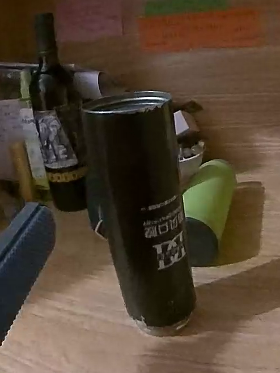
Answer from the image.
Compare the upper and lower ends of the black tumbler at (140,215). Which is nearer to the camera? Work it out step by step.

Ends: upper (119,94); lower (167,334)
Axis, lower to upper (right, down, forward): (-0.16, -0.90, -0.41)
Result: The upper end.

